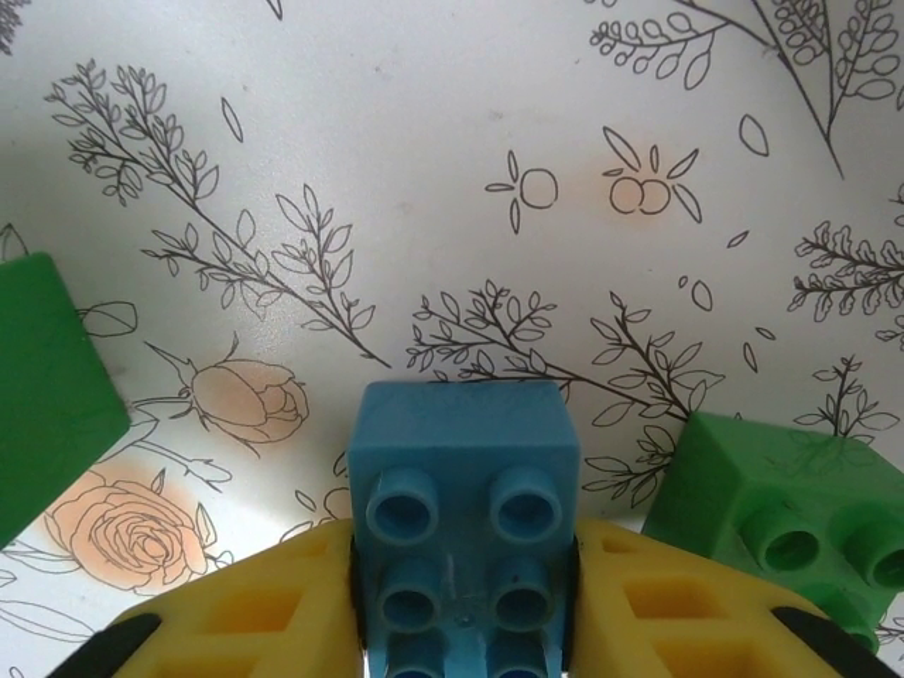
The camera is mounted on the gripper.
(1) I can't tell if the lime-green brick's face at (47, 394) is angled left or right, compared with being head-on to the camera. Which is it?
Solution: Right.
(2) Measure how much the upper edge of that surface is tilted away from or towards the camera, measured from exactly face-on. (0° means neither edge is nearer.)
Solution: 5° away.
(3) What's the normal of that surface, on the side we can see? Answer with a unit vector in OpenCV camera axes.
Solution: [0.97, -0.11, -0.21]
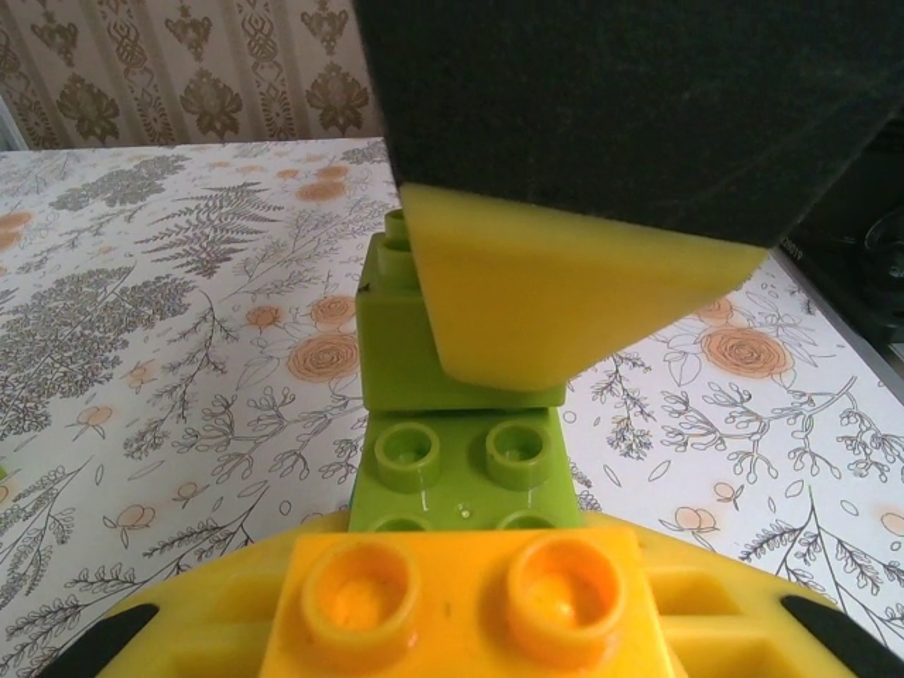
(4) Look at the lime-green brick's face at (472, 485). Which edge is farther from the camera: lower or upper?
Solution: Upper.
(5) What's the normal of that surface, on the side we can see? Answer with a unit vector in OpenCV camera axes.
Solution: [-0.05, -0.77, -0.64]
